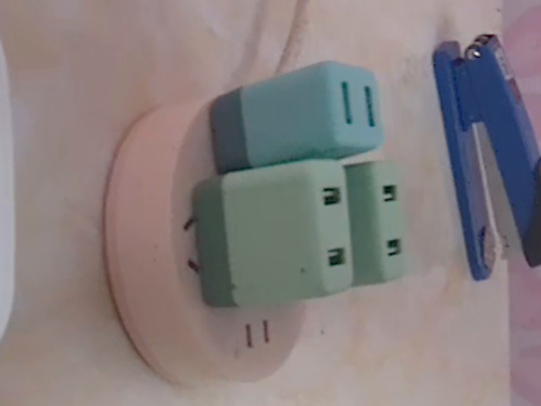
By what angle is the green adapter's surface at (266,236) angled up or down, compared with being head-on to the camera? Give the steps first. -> Normal (right, down, forward): x=-0.45, y=0.04, z=-0.89
Result: 5 degrees down
